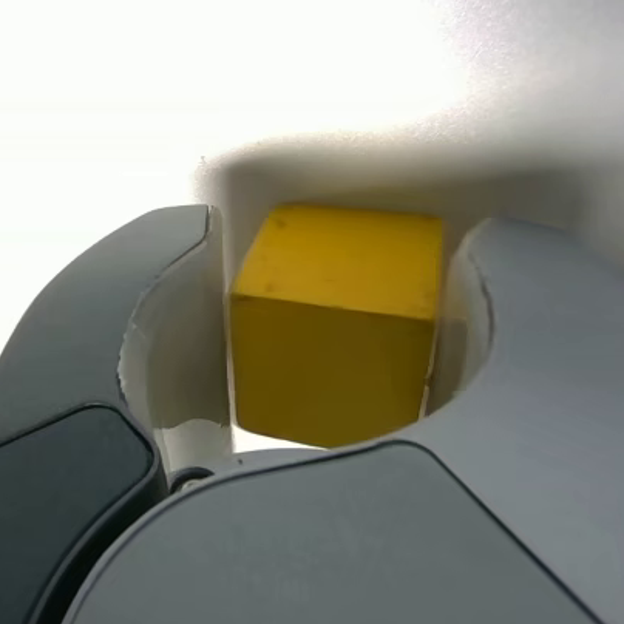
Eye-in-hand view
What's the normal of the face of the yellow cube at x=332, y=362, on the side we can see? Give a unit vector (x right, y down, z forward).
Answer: (-0.16, 0.50, -0.85)
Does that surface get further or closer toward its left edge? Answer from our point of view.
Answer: further
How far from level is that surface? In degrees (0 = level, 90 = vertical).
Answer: 7 degrees
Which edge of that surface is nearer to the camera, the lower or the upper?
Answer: the upper edge
